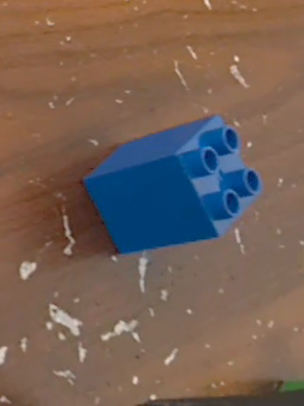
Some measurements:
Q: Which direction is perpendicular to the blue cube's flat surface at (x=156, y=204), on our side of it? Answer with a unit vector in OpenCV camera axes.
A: (-0.38, 0.46, -0.80)
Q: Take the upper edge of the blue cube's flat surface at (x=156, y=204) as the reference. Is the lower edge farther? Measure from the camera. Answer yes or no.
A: yes
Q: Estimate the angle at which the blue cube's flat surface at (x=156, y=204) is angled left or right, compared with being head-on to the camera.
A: 25 degrees left
